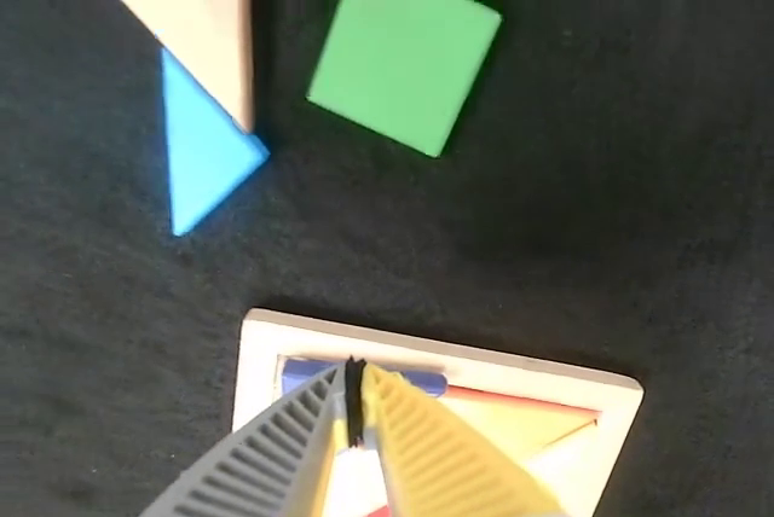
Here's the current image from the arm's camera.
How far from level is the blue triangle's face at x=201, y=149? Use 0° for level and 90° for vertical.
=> 1 degree.
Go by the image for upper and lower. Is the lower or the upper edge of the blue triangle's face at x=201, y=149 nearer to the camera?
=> The upper edge.
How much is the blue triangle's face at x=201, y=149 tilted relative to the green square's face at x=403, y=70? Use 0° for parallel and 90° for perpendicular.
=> 1 degree.
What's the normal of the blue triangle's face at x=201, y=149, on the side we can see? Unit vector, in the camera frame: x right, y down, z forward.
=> [0.02, 0.39, -0.92]
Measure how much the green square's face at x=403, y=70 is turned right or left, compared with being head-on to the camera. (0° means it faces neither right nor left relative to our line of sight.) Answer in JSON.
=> {"direction": "right", "degrees": 3}
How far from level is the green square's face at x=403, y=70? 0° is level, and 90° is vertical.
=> 0 degrees.
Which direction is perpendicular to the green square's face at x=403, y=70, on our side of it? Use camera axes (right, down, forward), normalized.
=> [0.02, 0.38, -0.92]
